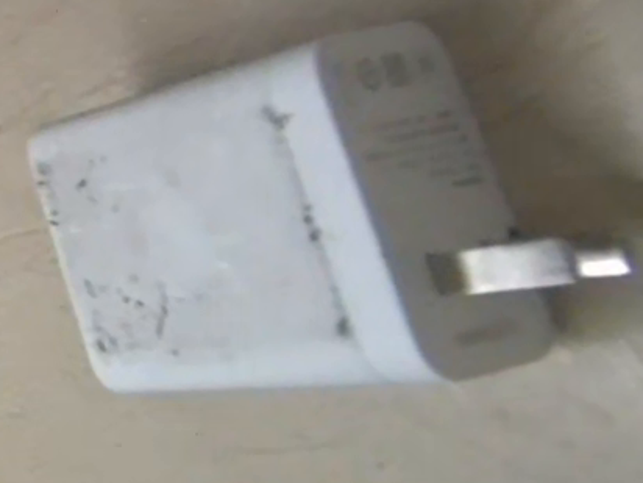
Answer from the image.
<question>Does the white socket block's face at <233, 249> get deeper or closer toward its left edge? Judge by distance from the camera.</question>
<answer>deeper</answer>
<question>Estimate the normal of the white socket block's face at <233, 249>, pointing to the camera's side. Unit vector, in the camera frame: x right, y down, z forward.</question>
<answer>[-0.53, 0.16, -0.83]</answer>
